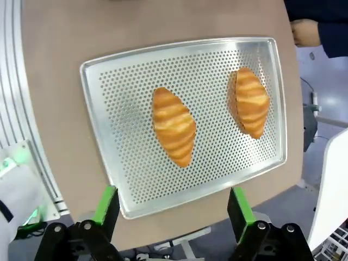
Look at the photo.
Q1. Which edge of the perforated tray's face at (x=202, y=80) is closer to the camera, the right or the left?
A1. Left.

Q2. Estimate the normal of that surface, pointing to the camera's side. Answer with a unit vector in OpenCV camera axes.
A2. [0.24, 0.18, -0.95]

